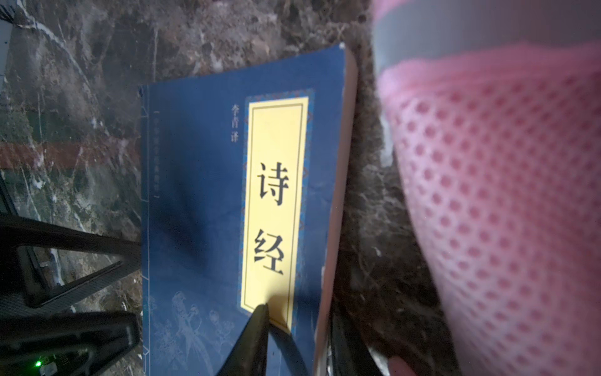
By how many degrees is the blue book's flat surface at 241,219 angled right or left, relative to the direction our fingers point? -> 31° left
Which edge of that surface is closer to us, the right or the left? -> Right
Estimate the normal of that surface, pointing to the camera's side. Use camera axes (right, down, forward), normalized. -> x=-0.46, y=0.03, z=-0.89
